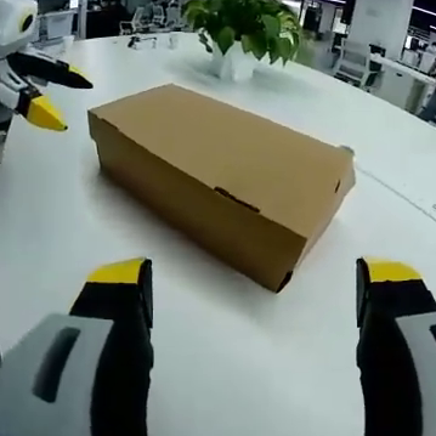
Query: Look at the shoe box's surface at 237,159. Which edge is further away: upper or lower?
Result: upper
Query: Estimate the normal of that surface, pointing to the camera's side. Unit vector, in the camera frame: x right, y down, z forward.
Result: (0.06, -0.68, -0.73)
